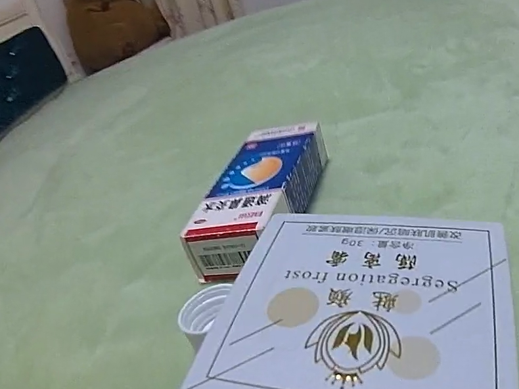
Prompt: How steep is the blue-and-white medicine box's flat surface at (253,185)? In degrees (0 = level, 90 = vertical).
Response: 2 degrees

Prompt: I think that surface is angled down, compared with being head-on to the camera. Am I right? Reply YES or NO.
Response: NO

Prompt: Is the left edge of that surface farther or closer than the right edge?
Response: farther

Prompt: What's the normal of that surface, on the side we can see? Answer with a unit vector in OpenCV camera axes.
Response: x=-0.32, y=-0.82, z=-0.48

